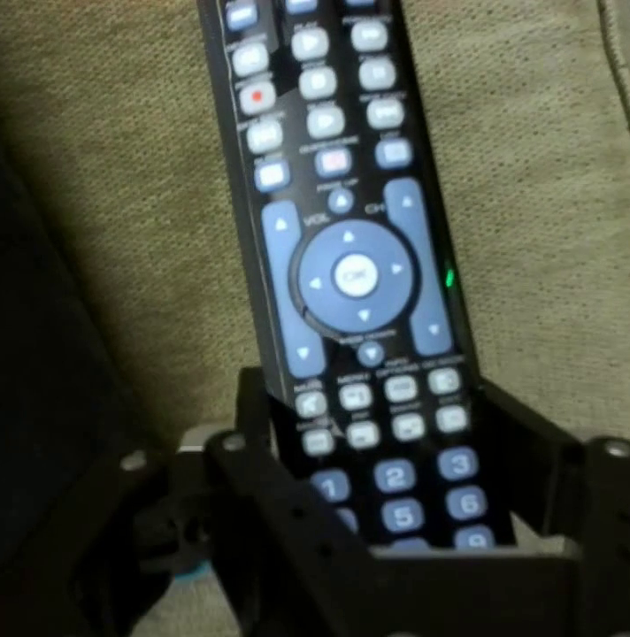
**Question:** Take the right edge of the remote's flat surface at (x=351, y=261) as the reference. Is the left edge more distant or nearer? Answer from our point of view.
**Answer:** nearer

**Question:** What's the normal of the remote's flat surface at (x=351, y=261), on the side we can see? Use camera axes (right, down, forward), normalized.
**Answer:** (0.09, -0.06, -0.99)

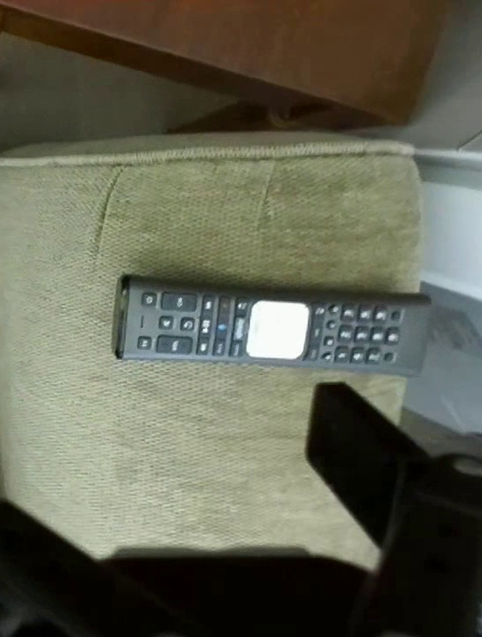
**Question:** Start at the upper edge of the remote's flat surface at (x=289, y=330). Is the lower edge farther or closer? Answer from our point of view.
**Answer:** farther

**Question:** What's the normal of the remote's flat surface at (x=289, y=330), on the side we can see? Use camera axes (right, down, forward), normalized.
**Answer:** (0.33, 0.23, -0.92)

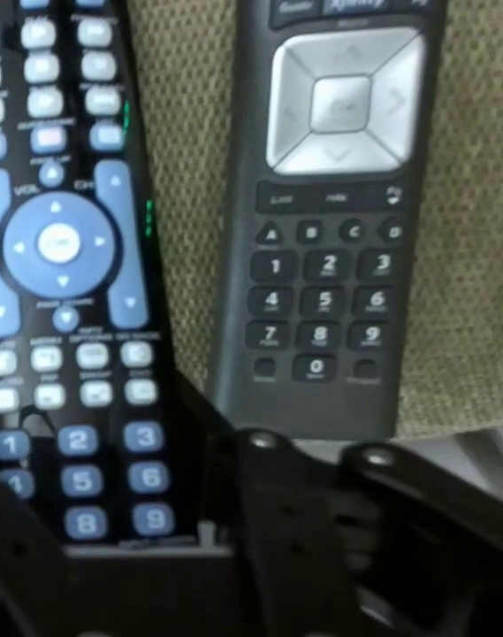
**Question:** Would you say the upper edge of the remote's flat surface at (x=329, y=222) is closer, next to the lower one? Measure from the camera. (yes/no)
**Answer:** yes

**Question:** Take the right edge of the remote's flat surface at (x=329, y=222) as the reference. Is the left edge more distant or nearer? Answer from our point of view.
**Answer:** nearer

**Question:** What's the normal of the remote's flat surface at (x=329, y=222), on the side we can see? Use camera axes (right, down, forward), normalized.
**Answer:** (0.19, 0.27, -0.94)

